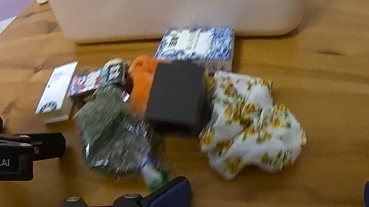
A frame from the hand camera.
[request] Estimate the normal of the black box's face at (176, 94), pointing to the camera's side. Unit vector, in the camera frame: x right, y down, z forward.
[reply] x=-0.17, y=-0.40, z=-0.90
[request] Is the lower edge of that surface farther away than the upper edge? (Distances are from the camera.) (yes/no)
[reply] No
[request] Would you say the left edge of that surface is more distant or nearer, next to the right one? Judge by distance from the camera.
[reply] More distant
